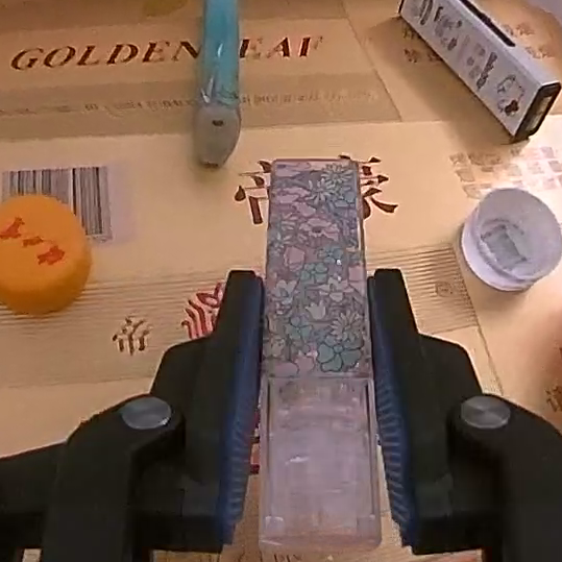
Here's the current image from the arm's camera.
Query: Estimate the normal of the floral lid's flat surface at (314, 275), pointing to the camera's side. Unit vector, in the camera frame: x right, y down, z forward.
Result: x=-0.01, y=-0.47, z=-0.88
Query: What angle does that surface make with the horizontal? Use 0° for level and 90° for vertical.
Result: 8 deg
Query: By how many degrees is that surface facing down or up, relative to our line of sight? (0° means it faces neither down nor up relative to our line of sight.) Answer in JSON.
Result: {"direction": "up", "degrees": 29}
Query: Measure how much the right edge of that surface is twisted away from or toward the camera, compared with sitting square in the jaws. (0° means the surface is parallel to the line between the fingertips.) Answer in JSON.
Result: {"direction": "away", "degrees": 1}
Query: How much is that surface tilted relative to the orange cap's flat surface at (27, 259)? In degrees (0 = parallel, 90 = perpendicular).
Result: 12 deg
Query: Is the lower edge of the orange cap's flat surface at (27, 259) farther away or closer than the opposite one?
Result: closer
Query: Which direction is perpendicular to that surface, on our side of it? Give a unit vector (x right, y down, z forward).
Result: x=0.19, y=-0.41, z=-0.89
